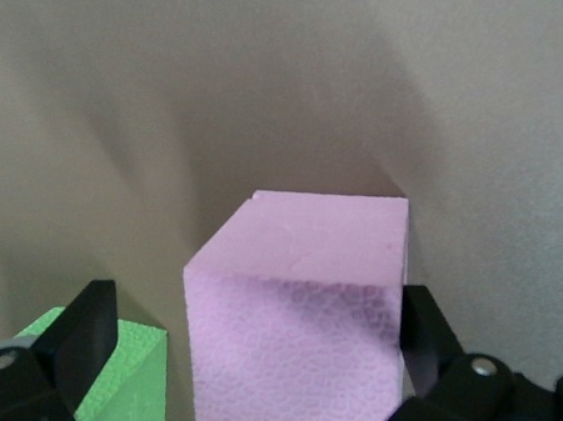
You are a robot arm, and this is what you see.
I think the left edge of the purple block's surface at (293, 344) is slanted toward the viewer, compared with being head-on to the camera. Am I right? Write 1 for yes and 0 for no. 0
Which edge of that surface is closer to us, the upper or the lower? Upper.
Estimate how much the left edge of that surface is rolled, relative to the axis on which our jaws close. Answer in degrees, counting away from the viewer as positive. 10
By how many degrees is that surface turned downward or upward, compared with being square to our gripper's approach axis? 9 degrees down.
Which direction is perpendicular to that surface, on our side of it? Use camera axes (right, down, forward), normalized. [-0.19, 0.39, -0.90]
